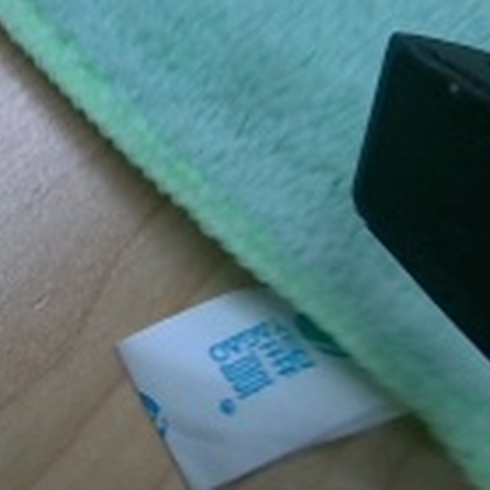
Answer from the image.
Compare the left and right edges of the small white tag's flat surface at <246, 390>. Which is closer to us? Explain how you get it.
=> Normal (right, down, forward): (0.36, -0.21, -0.91)
Result: Left.
